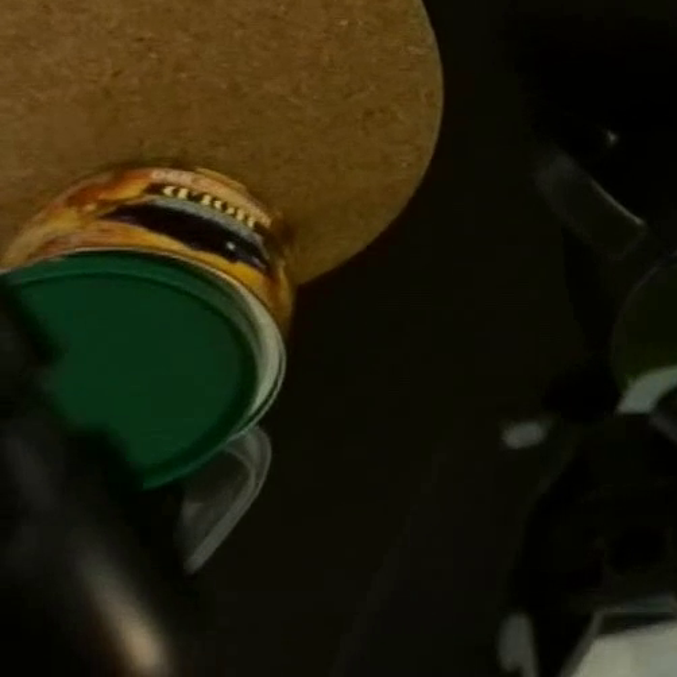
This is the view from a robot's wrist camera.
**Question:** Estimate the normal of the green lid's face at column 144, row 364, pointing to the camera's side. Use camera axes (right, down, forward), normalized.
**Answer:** x=0.00, y=0.55, z=-0.84

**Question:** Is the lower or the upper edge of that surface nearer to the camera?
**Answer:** Upper.

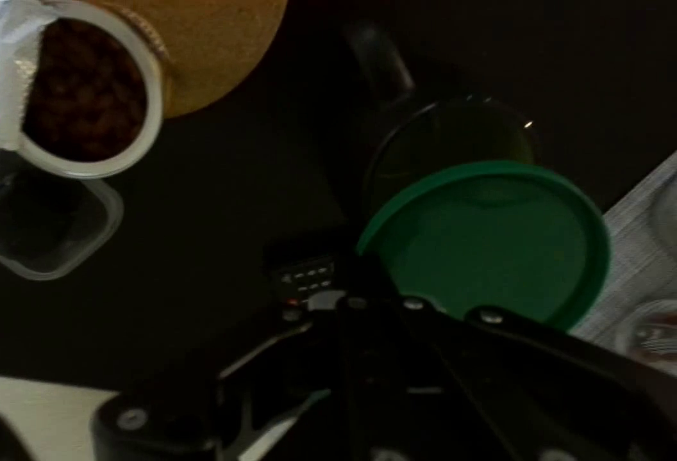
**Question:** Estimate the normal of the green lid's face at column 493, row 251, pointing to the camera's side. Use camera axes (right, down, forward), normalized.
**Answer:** x=0.13, y=0.47, z=-0.87

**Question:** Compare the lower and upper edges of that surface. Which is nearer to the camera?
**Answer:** Upper.

